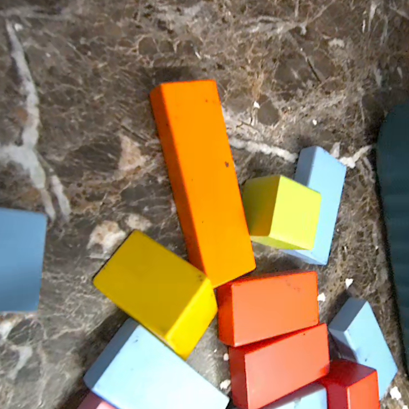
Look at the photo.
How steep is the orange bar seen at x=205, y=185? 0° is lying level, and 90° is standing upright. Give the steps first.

Ends: lower x=227, y=284; upper x=182, y=79
Axis, upper to lower (right, down, forward): x=0.22, y=0.97, z=0.05
Up: x=0.49, y=-0.07, z=-0.87
Result: 0 degrees.

